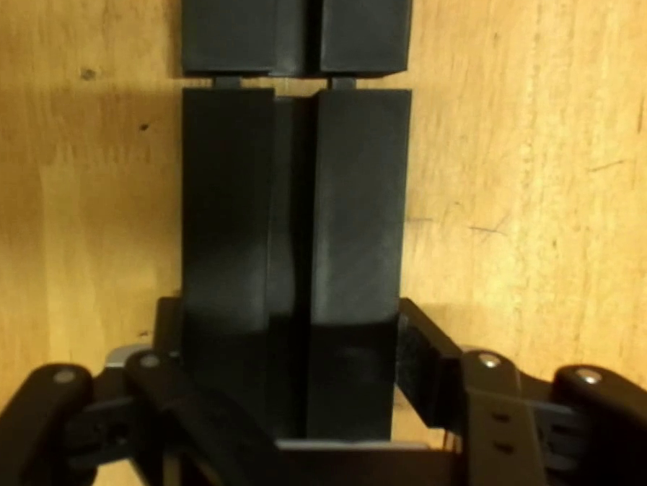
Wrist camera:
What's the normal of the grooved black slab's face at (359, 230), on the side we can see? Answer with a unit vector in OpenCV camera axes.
[0.31, 0.10, -0.95]
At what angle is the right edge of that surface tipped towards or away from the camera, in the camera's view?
Away by 21°.
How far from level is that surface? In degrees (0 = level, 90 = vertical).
4°.
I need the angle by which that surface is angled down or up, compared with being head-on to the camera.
Down by 5°.
